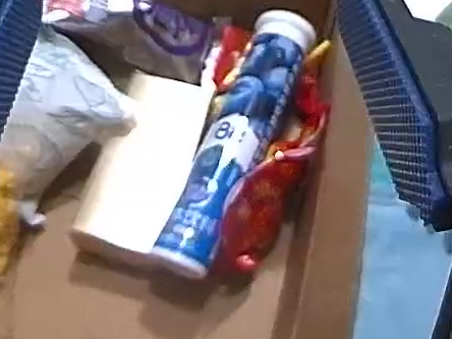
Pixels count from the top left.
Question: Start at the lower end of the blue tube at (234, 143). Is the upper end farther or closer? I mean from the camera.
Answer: farther

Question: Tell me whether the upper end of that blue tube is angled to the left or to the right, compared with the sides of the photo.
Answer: right

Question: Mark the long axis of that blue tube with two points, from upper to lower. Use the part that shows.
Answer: (296, 14) and (165, 267)

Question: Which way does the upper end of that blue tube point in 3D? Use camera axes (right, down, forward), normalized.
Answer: [0.40, -0.83, 0.38]

